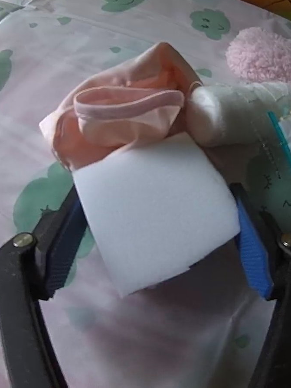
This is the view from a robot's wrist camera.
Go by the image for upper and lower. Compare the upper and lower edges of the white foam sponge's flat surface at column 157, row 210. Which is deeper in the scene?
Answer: the upper edge
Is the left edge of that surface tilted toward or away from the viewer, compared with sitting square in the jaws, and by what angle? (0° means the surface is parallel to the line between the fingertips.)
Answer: 4° toward the viewer
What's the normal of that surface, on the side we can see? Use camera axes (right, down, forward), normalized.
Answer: (0.04, -0.36, -0.93)
